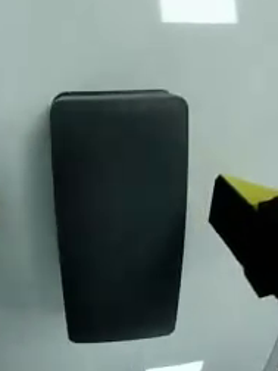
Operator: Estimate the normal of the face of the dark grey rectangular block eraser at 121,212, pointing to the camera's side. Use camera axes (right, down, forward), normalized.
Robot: (0.17, 0.32, -0.93)
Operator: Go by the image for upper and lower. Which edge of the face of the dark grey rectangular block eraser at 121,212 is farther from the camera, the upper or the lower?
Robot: Lower.
